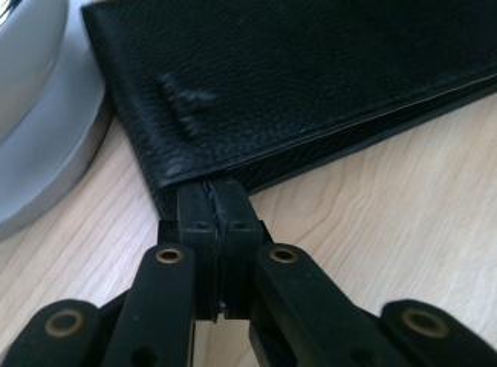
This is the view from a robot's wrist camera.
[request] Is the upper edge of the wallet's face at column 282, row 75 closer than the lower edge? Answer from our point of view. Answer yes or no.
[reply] no
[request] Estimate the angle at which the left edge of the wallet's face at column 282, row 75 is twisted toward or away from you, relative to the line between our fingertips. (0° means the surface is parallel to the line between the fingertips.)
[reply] away from me by 1 degree
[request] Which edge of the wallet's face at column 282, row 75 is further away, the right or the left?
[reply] the right edge
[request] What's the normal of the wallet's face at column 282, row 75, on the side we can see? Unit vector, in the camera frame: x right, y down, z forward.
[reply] [0.19, -0.38, -0.90]
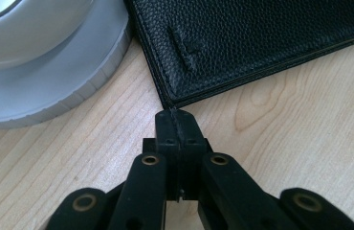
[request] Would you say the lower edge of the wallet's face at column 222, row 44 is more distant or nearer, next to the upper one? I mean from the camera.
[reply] nearer
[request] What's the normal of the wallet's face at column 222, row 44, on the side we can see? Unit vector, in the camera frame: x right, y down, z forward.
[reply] [0.14, -0.22, -0.96]
